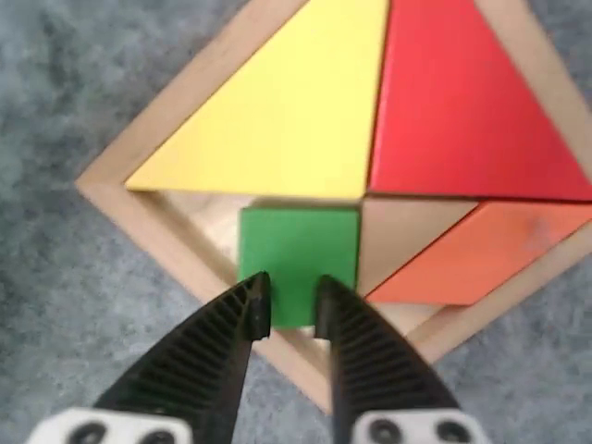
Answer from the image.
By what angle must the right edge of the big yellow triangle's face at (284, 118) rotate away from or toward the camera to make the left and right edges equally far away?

turn it away from the camera by 1 deg

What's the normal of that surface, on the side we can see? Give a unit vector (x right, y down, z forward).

x=0.00, y=0.32, z=-0.95

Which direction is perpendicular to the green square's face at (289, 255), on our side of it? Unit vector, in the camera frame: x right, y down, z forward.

x=-0.02, y=0.14, z=-0.99

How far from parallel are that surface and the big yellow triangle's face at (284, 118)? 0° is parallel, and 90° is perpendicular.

11 deg

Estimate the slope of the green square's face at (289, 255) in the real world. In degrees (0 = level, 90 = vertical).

12 deg

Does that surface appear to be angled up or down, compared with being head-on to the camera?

down

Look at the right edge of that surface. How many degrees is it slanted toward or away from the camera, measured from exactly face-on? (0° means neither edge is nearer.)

toward the camera by 2 deg

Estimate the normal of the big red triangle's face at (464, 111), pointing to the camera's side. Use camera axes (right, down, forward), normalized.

x=0.04, y=0.32, z=-0.95

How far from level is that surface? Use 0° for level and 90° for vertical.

2 deg

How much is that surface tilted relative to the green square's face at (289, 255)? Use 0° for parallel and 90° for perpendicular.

11 deg

